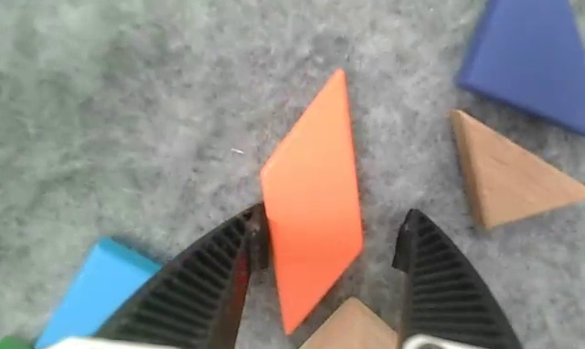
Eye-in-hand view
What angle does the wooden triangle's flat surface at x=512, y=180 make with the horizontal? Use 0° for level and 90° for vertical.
3°

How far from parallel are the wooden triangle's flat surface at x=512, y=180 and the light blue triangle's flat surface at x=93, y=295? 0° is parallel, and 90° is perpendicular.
4°

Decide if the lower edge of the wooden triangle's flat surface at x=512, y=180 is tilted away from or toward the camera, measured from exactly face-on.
Away

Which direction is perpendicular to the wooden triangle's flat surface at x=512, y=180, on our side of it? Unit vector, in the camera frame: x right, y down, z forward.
(0.02, 0.18, -0.98)

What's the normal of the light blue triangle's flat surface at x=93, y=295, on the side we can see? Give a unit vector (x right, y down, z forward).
(0.08, 0.16, -0.98)

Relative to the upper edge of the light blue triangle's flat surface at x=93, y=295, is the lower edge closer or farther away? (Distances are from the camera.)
Farther away

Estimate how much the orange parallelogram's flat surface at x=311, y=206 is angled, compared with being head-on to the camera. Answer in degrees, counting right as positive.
6

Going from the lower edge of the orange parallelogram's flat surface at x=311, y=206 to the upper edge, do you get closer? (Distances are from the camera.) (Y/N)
Y

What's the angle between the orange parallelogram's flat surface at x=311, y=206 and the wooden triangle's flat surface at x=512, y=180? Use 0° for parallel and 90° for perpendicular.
2°

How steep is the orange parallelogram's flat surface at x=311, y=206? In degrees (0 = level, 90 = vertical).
2°

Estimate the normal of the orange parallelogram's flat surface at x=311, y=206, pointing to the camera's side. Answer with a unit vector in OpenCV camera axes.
(0.05, 0.17, -0.98)

